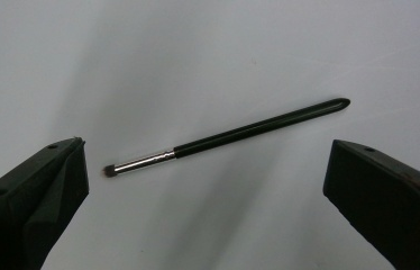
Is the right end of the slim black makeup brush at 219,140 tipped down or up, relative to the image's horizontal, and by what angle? 17 deg up.
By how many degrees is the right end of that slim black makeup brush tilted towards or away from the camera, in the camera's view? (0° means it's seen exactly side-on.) 4 deg towards.
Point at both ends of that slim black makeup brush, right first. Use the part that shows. 349,101 and 104,174
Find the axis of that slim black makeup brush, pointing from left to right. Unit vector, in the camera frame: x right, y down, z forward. x=0.95, y=-0.29, z=-0.08
